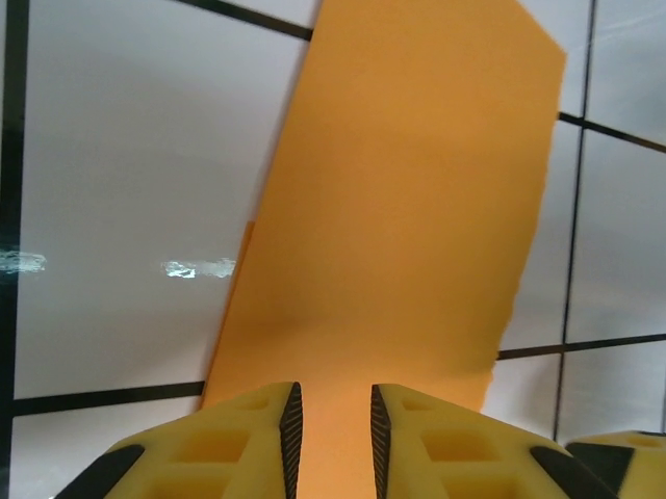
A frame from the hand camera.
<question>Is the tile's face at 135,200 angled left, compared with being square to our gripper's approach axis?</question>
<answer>no</answer>
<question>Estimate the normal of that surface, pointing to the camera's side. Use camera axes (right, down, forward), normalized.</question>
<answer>[0.47, 0.06, -0.88]</answer>
